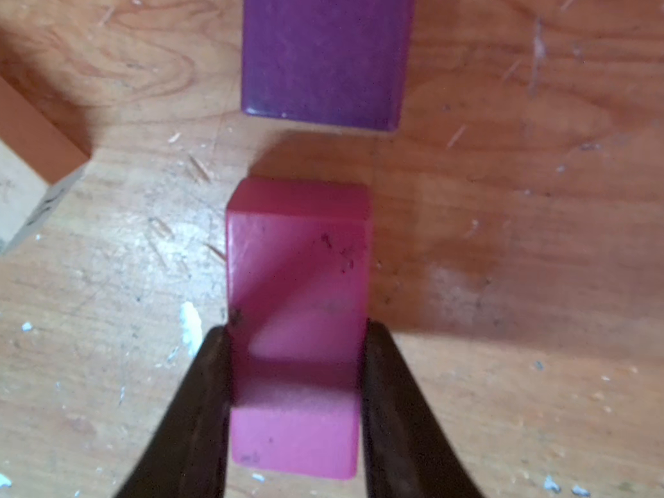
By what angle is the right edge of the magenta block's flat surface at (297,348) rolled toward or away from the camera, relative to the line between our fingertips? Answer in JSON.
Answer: {"direction": "toward", "degrees": 7}
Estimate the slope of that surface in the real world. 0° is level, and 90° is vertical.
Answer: 3 degrees
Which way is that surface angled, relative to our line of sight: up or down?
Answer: Down
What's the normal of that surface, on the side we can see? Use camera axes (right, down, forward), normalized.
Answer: [-0.06, 0.49, -0.87]
